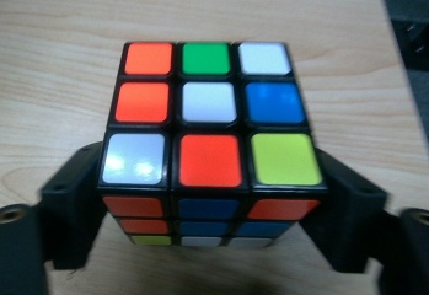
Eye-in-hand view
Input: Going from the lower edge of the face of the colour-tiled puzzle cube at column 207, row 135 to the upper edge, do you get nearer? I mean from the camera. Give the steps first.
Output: Normal (right, down, forward): x=0.12, y=-0.44, z=-0.89
Result: no
